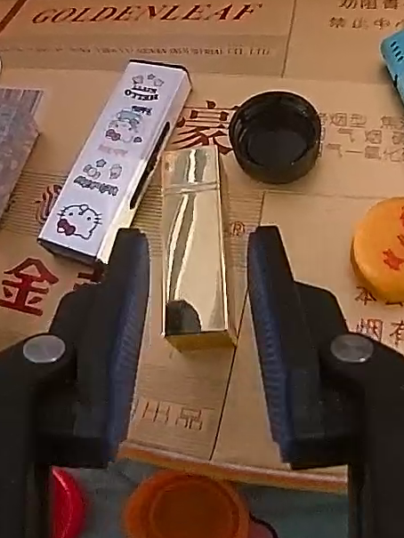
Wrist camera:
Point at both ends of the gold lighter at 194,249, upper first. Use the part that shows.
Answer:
188,148 and 200,350
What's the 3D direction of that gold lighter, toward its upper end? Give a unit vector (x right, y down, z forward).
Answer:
[-0.06, -0.93, 0.37]
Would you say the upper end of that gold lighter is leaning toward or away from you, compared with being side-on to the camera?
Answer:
away from me
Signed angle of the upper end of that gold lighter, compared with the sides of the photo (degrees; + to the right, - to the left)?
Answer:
-3
